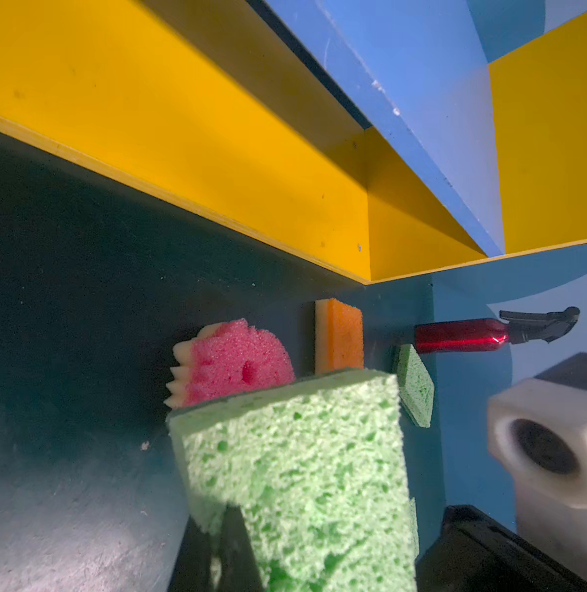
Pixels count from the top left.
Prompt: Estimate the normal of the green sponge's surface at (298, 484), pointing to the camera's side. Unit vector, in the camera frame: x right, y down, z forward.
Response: x=0.47, y=-0.08, z=-0.88

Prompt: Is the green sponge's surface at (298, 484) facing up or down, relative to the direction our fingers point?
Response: up

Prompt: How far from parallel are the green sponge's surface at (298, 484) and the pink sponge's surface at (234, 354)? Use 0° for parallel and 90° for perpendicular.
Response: 27°

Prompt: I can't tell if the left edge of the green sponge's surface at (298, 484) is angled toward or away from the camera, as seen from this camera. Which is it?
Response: toward

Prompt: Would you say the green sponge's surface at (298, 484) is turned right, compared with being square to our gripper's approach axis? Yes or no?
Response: yes

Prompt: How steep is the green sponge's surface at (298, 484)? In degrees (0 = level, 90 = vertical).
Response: 27°

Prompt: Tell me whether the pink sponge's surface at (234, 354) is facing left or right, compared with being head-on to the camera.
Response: right

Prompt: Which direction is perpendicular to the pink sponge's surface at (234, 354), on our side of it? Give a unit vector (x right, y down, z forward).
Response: x=0.81, y=-0.14, z=-0.57

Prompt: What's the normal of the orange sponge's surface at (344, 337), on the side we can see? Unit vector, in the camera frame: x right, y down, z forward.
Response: x=0.81, y=-0.14, z=-0.58

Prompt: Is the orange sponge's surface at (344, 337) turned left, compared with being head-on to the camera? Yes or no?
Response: no

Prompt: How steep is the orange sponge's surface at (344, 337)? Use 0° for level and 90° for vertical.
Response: 1°

